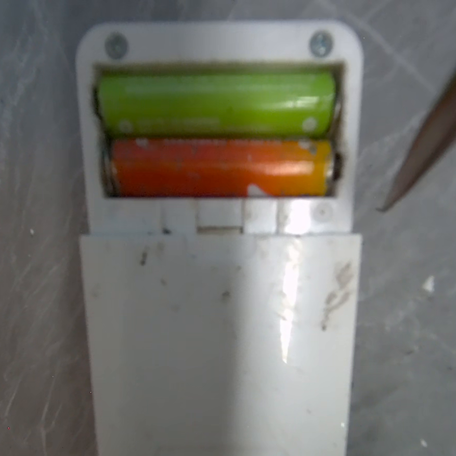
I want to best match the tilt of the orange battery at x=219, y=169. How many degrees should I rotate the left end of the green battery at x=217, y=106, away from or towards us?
turn it 2 degrees away from us
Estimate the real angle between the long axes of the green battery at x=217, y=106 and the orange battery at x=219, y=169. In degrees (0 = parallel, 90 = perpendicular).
2 degrees
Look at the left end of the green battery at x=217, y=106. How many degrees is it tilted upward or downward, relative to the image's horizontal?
1 degree down
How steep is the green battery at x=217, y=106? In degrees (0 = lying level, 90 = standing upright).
23 degrees
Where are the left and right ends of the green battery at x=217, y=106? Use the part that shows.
x=97, y=108 and x=336, y=104
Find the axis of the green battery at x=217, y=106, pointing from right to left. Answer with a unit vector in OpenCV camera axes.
x=-1.00, y=0.01, z=-0.01
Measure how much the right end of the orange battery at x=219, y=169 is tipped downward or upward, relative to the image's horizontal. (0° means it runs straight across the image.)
1 degree down
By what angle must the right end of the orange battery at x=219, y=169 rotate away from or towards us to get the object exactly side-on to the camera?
turn it 2 degrees away from us
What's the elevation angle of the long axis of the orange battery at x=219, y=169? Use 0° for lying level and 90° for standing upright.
22 degrees
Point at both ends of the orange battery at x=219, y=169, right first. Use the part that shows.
x=333, y=171 and x=104, y=166
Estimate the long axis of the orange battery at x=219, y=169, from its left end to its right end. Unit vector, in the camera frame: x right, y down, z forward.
x=1.00, y=0.02, z=-0.01
